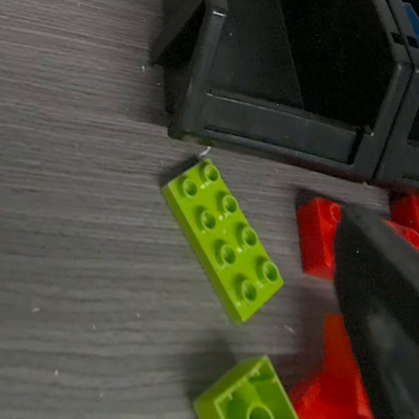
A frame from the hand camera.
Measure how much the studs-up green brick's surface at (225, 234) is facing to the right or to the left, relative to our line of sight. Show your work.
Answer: Normal (right, down, forward): [0.39, -0.25, -0.89]
Result: 25° to the right
